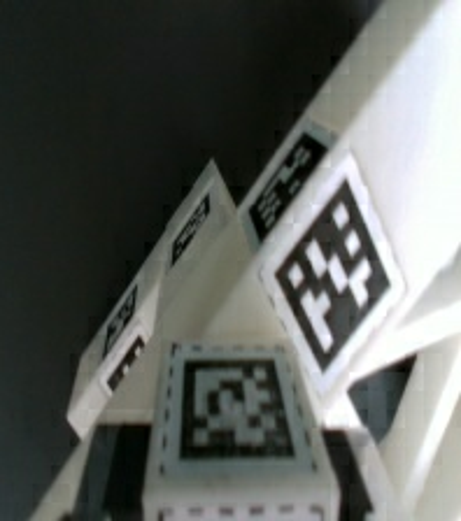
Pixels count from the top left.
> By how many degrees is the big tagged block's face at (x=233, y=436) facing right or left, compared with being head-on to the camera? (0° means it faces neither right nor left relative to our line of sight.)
3° right
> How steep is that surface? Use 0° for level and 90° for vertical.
90°
